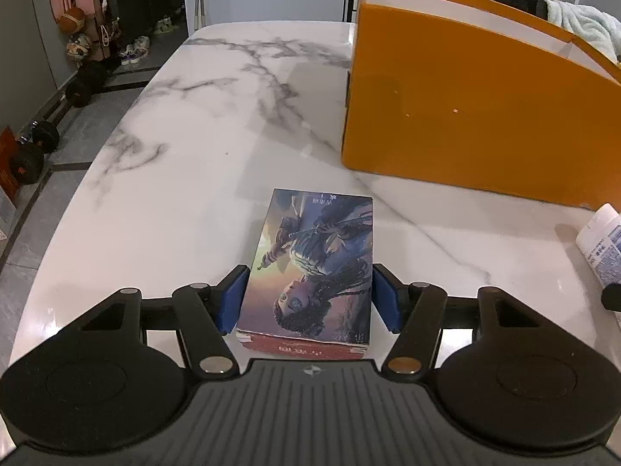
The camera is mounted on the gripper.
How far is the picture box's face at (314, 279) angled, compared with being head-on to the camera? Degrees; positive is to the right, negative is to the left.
1
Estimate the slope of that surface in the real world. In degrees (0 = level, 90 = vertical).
2 degrees
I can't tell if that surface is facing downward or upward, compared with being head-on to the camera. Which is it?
upward
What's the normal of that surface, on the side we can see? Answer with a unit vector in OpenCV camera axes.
x=0.00, y=-0.60, z=-0.80
